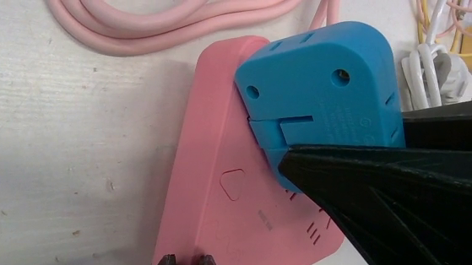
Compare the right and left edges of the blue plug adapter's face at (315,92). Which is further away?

The left edge

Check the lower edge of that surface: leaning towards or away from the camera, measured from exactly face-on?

Away from the camera

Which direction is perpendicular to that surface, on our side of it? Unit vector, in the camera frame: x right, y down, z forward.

[-0.56, 0.56, -0.61]

